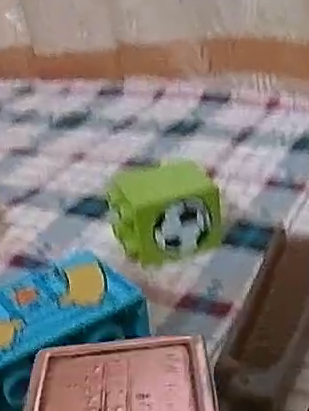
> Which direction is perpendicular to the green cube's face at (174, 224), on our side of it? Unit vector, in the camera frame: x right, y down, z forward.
[0.33, 0.43, -0.84]
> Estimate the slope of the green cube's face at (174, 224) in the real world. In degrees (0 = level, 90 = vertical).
90°
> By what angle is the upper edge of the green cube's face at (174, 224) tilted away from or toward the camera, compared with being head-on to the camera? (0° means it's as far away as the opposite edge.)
toward the camera by 29°
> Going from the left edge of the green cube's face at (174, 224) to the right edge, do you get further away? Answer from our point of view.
yep
